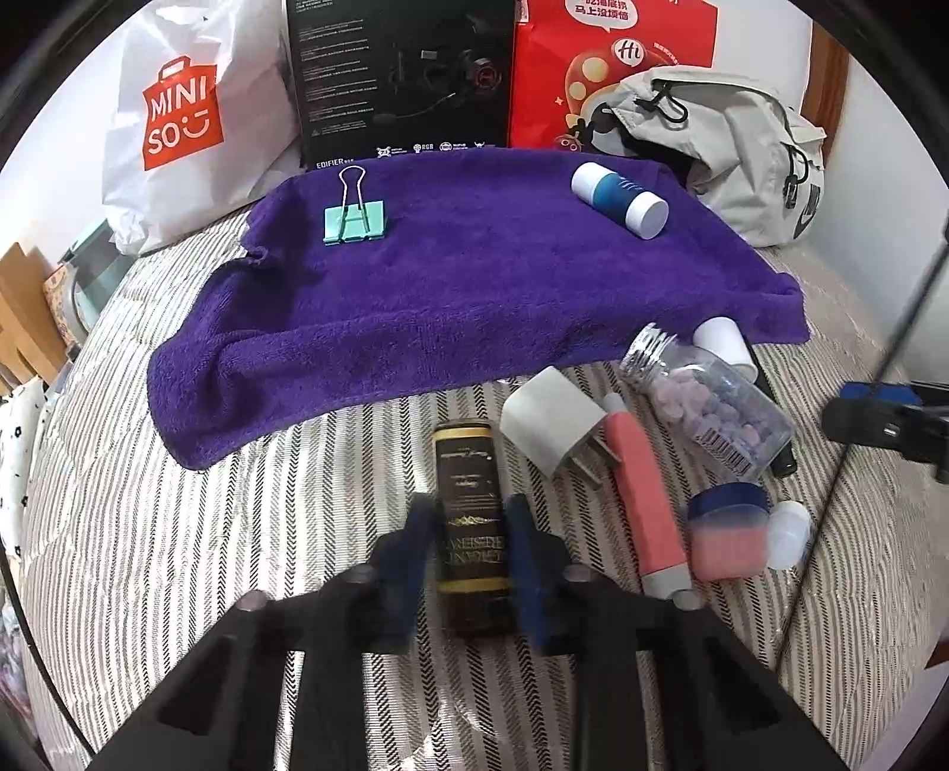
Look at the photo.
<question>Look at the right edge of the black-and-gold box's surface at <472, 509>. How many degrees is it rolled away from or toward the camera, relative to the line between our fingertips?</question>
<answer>2° toward</answer>
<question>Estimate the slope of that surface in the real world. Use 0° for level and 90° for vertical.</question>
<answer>3°</answer>
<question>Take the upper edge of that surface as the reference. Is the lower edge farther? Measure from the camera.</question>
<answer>No</answer>
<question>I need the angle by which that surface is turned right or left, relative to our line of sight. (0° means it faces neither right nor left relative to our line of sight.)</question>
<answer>0°</answer>
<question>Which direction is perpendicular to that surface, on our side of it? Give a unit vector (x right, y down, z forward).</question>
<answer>x=0.00, y=-0.63, z=-0.78</answer>
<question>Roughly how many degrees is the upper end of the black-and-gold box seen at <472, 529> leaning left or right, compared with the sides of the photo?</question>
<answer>4° left</answer>
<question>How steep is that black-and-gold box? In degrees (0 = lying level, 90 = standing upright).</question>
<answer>2°</answer>
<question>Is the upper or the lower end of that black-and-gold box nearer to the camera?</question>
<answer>Lower</answer>
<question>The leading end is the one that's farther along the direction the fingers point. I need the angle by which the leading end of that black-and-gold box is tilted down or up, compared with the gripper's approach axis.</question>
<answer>41° up</answer>
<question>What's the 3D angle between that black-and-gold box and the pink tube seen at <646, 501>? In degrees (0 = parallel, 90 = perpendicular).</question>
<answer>3°</answer>
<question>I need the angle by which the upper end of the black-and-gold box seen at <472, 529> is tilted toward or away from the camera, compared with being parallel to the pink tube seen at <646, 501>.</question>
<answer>0°</answer>
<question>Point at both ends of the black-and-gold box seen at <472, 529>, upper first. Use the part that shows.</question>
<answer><465, 418> and <480, 639></answer>
